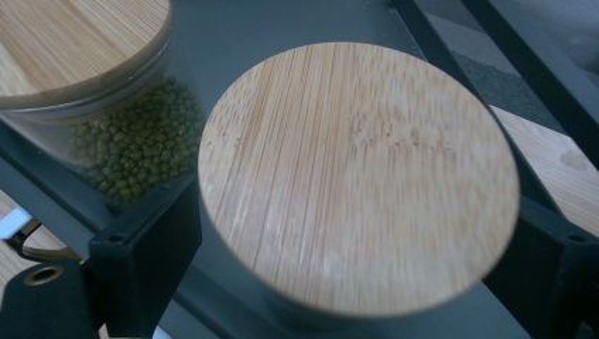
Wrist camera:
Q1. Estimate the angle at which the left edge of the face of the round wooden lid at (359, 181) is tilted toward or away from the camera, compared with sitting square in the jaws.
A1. 0°.

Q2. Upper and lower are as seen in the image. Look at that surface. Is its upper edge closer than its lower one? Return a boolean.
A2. False

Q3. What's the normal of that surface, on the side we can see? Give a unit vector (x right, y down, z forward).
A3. (0.01, -0.50, -0.86)

